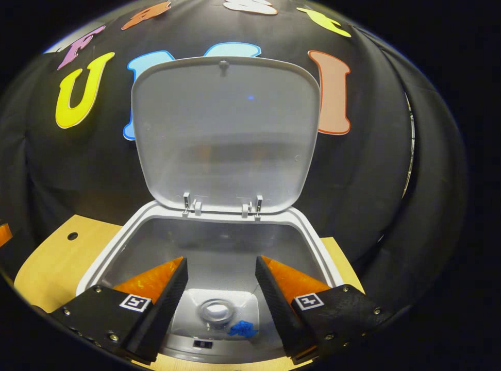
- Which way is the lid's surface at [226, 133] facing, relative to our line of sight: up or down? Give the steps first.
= Normal (right, down, forward): x=0.08, y=0.50, z=-0.86
Result: down
